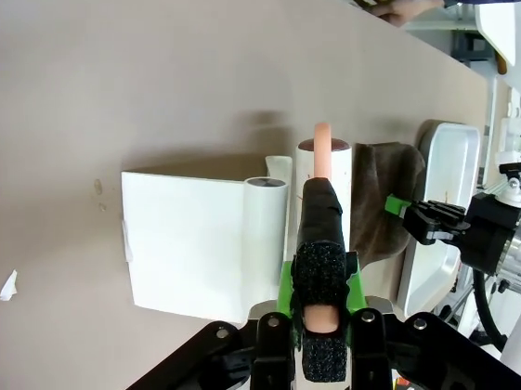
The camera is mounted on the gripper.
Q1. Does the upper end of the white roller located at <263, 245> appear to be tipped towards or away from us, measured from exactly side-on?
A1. towards

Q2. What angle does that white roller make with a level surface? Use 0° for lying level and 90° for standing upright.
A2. 1 degree

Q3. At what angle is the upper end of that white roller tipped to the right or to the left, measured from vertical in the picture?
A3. 5 degrees right

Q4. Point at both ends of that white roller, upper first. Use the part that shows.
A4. <269, 178> and <258, 313>

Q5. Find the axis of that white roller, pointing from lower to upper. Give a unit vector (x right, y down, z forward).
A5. x=0.08, y=-0.97, z=-0.25

